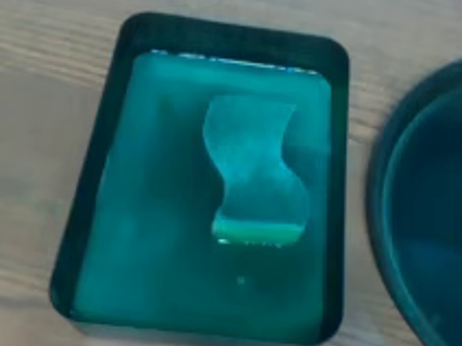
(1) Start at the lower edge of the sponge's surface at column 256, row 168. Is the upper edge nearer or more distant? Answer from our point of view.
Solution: More distant.
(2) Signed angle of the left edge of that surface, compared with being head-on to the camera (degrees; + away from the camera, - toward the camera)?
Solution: -4
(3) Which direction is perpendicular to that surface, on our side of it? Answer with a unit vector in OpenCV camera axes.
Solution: x=0.02, y=-0.55, z=-0.84
